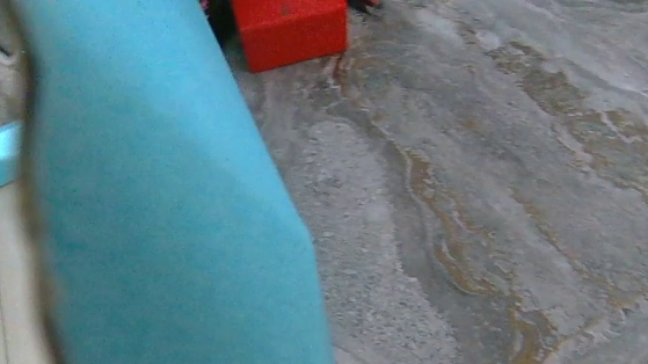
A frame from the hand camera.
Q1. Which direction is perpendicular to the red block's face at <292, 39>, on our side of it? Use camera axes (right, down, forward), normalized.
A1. x=0.25, y=0.79, z=-0.56

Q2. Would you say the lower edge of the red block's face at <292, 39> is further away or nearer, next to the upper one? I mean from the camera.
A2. further away

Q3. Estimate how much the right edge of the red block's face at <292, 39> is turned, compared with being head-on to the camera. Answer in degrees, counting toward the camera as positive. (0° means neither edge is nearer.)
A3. -16

